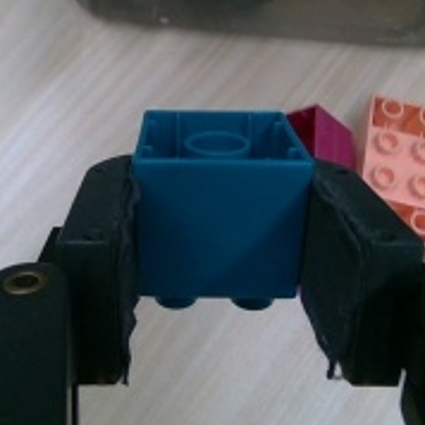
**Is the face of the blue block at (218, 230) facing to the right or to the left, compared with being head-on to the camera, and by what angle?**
To the right by 5°.

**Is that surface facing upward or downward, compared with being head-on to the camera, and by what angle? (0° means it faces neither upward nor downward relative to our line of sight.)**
Downward by 21°.

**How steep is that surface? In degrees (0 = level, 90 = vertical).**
36°.

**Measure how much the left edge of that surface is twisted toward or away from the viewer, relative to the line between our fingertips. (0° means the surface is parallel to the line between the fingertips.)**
0°.

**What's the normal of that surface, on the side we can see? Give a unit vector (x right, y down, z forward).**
[0.06, 0.33, -0.94]

